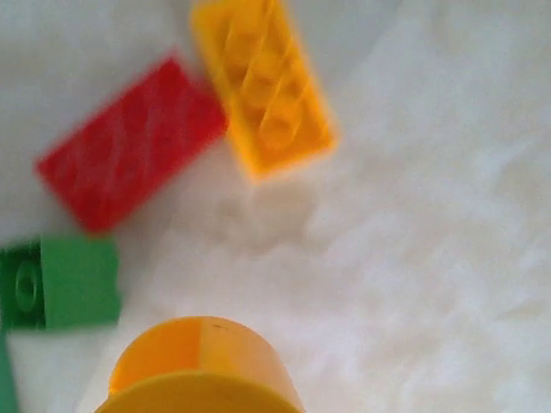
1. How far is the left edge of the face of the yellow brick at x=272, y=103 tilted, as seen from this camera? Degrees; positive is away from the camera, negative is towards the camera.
-13
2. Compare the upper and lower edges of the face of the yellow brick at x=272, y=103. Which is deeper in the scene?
upper
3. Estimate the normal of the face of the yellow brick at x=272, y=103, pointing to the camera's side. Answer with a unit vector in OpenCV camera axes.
(0.22, -0.19, -0.96)
